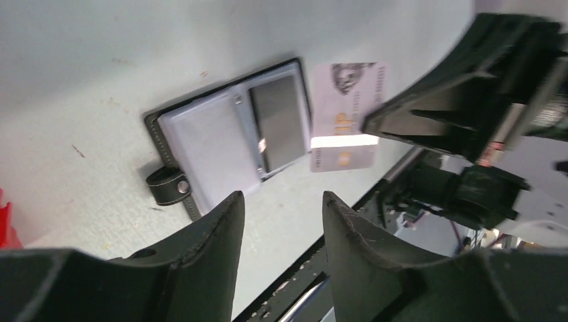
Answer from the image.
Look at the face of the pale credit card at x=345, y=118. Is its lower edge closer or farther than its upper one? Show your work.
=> Normal (right, down, forward): [0.12, 0.46, -0.88]
Result: farther
